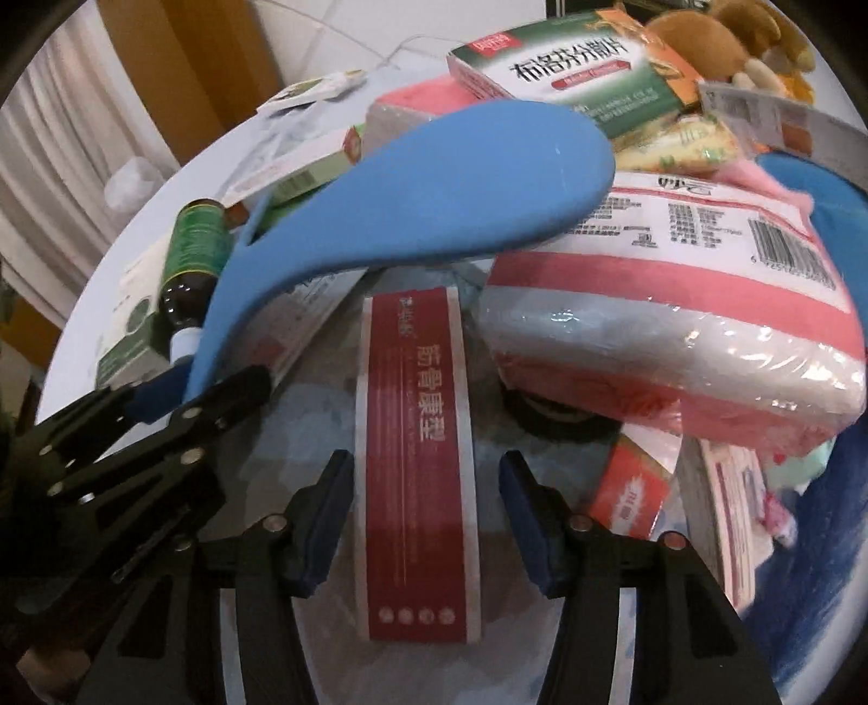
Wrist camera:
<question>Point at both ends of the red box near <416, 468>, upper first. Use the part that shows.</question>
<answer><417, 286> and <418, 646></answer>
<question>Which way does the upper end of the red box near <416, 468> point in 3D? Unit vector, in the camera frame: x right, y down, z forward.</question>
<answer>[-0.02, -0.88, 0.48]</answer>
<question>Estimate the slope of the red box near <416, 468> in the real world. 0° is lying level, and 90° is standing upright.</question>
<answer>0°.</answer>
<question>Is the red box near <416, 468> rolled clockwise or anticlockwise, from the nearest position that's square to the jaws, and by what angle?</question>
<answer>Anticlockwise by 1°.</answer>
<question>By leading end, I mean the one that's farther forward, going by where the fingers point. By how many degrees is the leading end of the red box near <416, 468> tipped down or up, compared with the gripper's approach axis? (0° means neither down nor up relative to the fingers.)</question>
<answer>Up by 50°.</answer>
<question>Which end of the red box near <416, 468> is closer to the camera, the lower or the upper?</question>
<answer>The lower end.</answer>
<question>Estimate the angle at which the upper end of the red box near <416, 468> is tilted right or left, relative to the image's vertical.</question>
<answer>0°.</answer>
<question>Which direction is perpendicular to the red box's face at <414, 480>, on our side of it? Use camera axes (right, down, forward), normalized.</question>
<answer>[-0.14, -0.47, -0.87]</answer>
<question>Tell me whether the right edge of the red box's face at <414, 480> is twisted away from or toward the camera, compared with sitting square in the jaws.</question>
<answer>Toward the camera.</answer>
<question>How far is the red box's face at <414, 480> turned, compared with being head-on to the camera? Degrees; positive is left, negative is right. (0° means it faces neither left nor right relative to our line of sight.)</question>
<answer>11</answer>
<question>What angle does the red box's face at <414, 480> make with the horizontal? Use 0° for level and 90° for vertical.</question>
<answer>0°.</answer>
